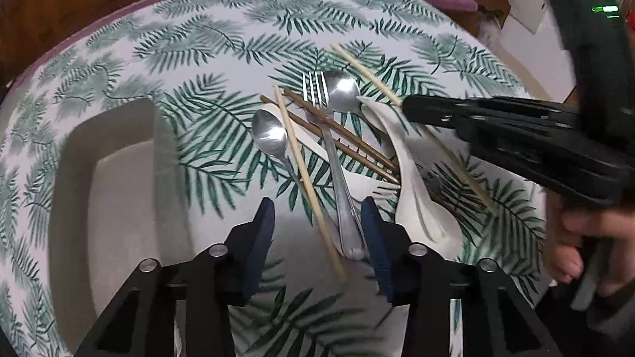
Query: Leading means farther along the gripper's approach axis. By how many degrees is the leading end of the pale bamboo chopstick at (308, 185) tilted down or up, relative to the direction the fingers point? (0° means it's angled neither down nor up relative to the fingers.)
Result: 41° up
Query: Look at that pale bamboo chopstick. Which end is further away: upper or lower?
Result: the upper end
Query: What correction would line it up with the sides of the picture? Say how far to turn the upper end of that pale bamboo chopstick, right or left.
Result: turn it 19° right
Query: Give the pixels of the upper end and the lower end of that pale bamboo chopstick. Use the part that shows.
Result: (275, 83) and (343, 284)
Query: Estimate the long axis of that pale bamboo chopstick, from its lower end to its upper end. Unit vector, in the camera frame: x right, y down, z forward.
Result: x=-0.31, y=-0.86, z=0.40
